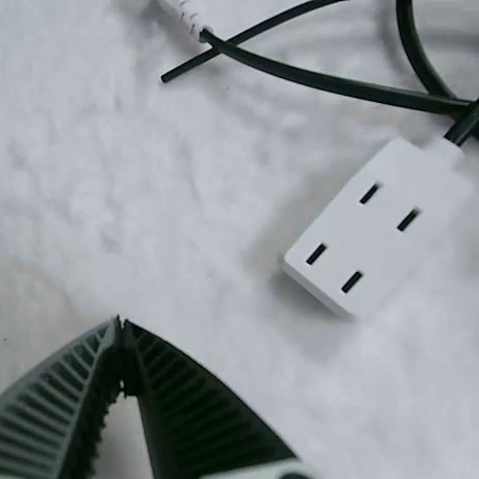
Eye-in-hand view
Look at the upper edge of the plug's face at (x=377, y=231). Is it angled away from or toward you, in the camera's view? away
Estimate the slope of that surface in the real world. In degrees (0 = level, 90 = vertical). 3°
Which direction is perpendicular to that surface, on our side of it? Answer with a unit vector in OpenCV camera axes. [-0.07, -0.15, -0.99]
